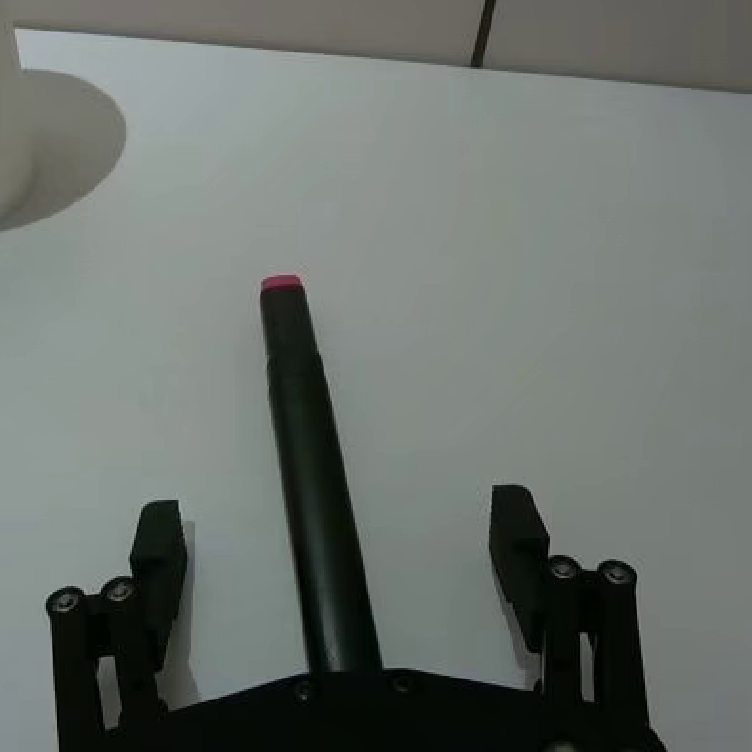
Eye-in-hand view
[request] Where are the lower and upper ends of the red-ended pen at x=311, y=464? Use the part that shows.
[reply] x=349, y=674 and x=277, y=275
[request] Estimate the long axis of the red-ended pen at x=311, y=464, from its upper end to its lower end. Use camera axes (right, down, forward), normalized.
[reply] [0.21, 0.85, -0.49]
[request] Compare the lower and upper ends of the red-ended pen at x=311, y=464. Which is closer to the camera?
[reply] The lower end.
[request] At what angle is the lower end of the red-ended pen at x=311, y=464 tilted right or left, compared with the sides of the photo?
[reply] 10 degrees right.
